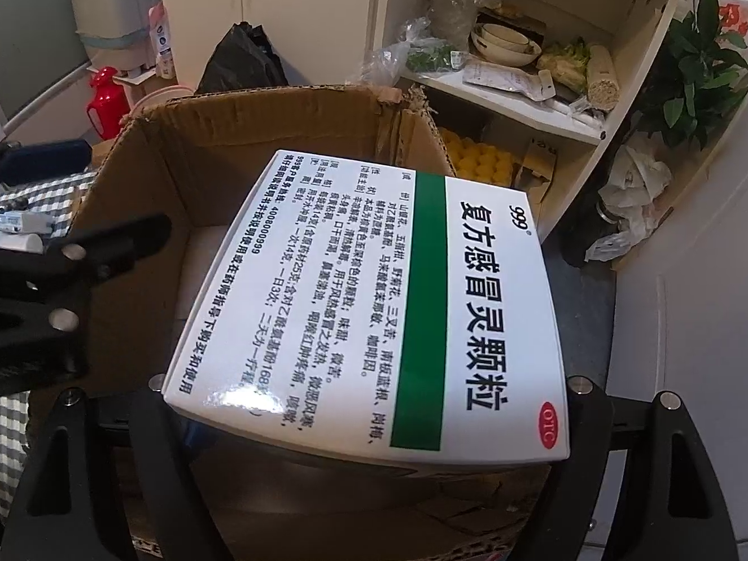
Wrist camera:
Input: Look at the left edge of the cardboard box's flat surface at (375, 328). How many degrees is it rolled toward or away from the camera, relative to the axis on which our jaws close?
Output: toward the camera by 7°
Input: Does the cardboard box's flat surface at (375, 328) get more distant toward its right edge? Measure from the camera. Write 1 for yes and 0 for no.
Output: 1
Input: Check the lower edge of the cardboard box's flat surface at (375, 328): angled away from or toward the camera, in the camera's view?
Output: toward the camera
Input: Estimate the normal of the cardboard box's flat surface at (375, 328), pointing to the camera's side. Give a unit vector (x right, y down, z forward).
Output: [0.14, -0.50, -0.85]
